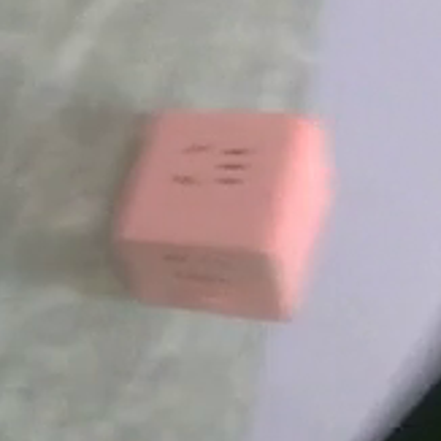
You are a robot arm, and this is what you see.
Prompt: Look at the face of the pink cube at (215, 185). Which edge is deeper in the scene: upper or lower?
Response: upper

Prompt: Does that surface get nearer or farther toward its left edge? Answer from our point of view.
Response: farther

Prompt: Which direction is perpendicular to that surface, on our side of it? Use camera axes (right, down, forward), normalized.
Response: [-0.16, -0.48, -0.86]

